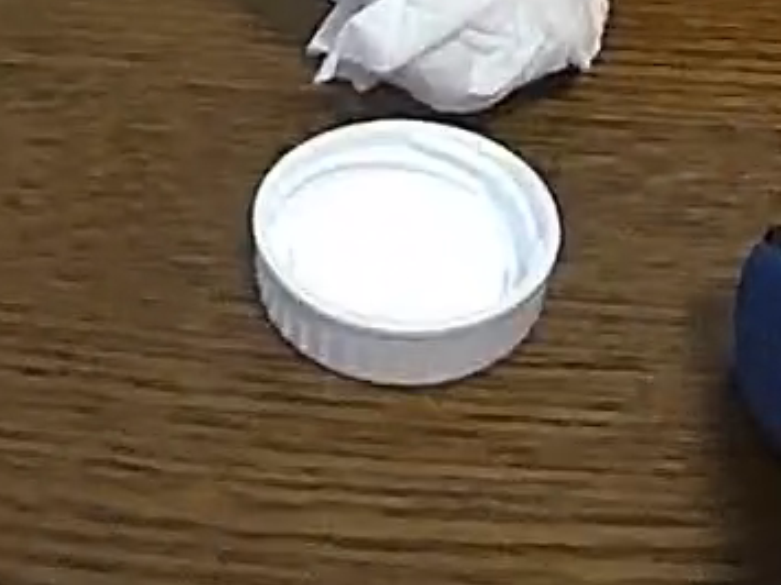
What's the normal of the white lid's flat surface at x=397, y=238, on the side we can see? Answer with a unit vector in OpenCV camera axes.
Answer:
(0.09, -0.64, -0.76)
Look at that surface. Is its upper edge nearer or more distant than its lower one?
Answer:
More distant.
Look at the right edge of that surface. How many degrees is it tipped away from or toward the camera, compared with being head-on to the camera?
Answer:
7 degrees away.
